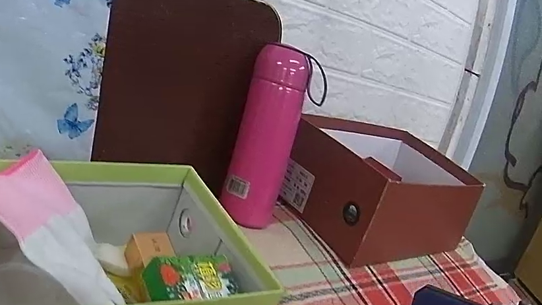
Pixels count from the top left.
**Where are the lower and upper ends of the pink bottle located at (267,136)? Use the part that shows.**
(240,225) and (289,46)

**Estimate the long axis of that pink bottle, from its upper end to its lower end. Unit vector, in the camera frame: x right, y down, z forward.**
(-0.30, 0.95, 0.10)

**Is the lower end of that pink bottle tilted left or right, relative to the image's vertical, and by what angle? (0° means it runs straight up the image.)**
left by 15°

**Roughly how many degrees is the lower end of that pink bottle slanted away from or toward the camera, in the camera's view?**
away from the camera by 4°

